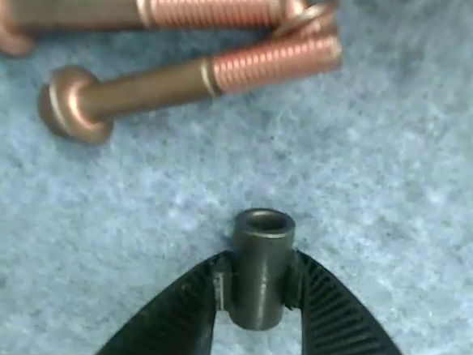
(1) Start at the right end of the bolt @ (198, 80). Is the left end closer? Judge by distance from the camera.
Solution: No.
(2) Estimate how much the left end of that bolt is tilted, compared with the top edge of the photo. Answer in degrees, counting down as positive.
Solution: 13
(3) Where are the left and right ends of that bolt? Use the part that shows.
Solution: (41, 116) and (341, 47)
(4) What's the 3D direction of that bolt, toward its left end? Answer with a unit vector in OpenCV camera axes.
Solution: (-0.93, 0.14, 0.34)
